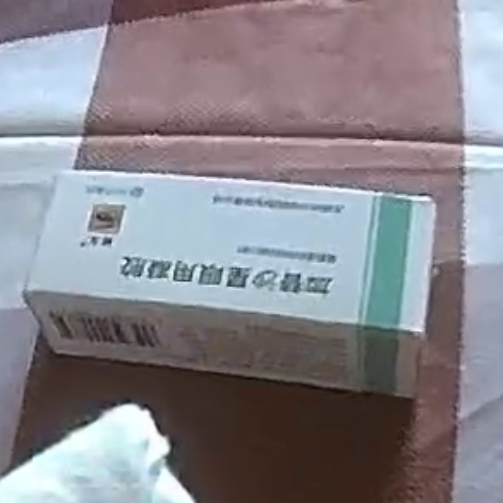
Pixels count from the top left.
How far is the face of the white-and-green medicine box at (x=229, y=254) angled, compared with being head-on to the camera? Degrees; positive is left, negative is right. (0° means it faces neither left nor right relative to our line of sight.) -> 8
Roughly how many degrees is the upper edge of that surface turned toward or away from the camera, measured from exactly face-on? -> 32° away from the camera.
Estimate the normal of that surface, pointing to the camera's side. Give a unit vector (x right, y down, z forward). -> [-0.10, -0.53, -0.84]
